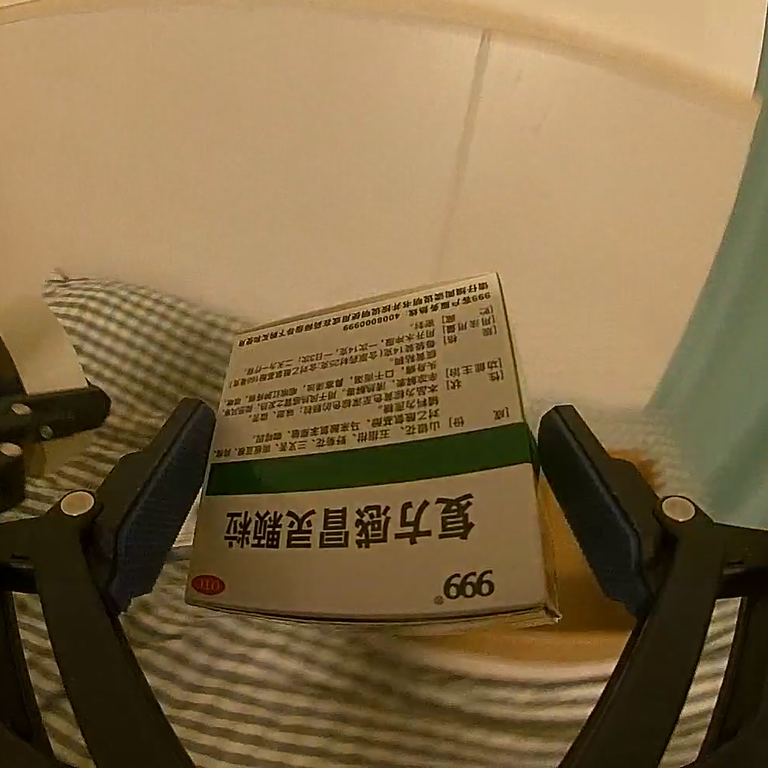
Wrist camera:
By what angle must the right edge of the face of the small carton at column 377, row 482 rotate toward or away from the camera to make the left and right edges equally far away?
turn it 22 degrees away from the camera
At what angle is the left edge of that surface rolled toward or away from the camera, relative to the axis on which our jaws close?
21 degrees away
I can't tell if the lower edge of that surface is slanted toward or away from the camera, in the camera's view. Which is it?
toward
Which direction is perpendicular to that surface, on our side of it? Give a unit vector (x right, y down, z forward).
[-0.34, -0.50, -0.80]
